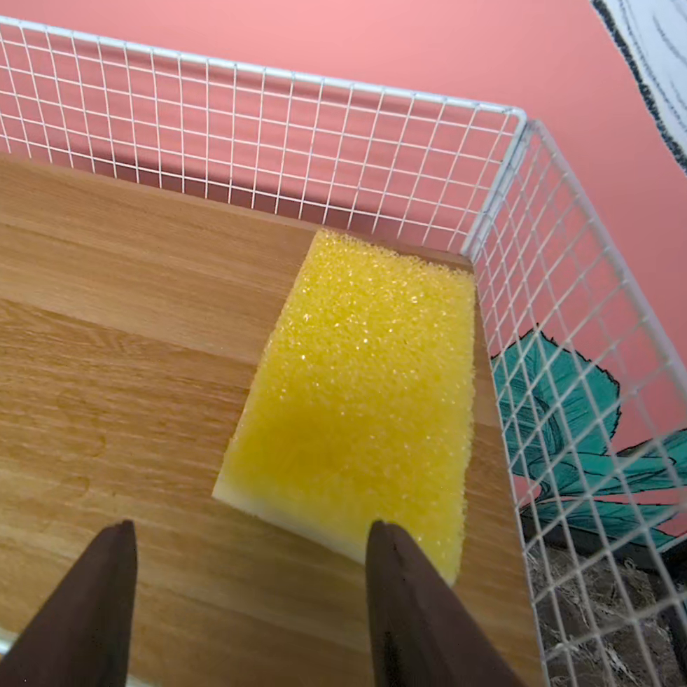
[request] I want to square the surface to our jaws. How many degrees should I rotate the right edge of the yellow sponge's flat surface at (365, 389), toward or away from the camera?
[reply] turn it toward the camera by 3 degrees
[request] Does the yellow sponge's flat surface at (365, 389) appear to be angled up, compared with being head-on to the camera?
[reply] yes
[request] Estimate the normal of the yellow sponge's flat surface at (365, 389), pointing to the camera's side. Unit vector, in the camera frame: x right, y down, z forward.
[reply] x=0.20, y=-0.64, z=-0.74
